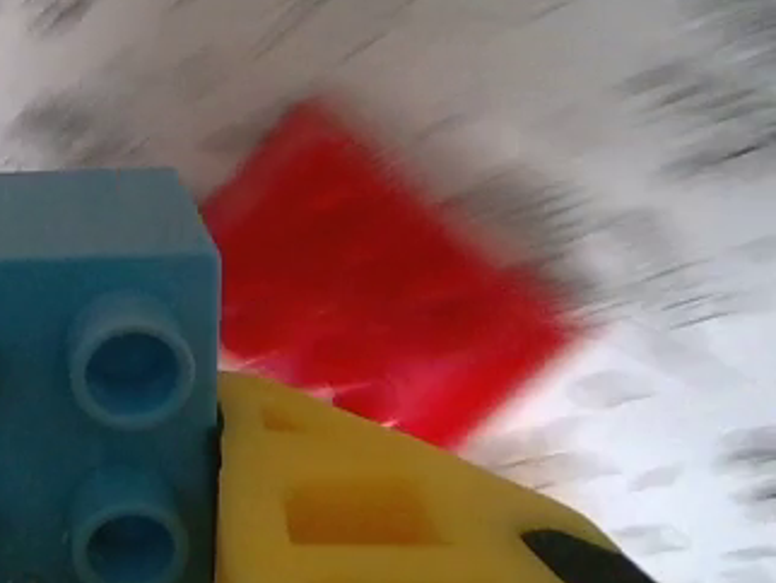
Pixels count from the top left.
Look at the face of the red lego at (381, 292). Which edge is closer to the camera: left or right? Left
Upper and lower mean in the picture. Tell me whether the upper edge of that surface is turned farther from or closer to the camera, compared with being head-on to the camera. Closer
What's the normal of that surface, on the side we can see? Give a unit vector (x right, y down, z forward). (0.25, 0.33, -0.91)
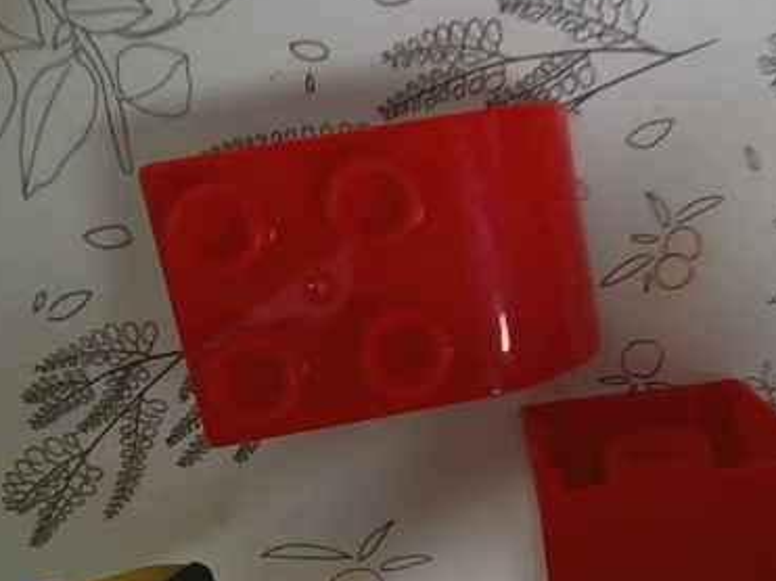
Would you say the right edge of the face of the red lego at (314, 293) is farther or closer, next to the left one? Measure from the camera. Closer
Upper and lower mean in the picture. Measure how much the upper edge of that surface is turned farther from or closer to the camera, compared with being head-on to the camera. 8 degrees closer
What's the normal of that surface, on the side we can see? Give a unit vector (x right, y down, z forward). (-0.11, 0.13, -0.99)
